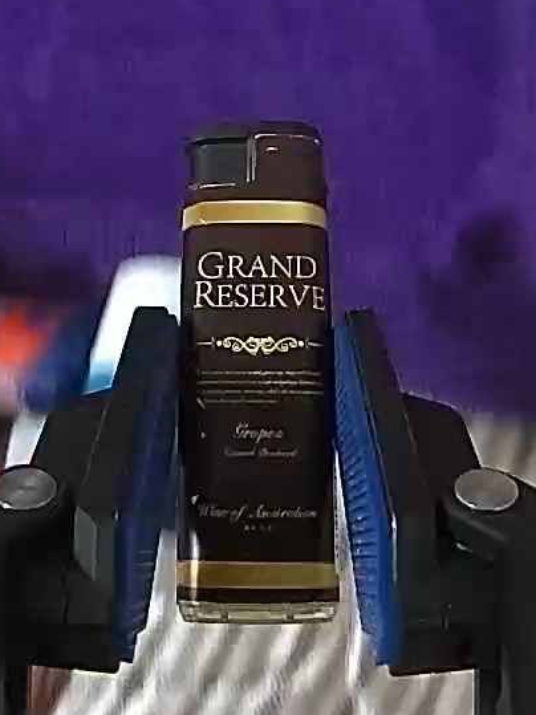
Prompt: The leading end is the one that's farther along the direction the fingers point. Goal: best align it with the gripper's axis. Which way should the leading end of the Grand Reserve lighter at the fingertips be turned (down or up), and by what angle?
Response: Turn it down by 49 deg.

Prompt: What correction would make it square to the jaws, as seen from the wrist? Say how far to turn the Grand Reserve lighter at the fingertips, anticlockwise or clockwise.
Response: 0 deg.

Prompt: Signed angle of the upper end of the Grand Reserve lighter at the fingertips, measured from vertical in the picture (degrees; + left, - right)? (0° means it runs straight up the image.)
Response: 0

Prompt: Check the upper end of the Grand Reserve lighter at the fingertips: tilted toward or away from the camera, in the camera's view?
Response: Away from the camera.

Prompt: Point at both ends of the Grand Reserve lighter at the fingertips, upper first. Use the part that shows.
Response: x=256, y=122 and x=255, y=623

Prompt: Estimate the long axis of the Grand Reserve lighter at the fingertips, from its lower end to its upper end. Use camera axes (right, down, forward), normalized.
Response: (0.00, -0.98, 0.18)

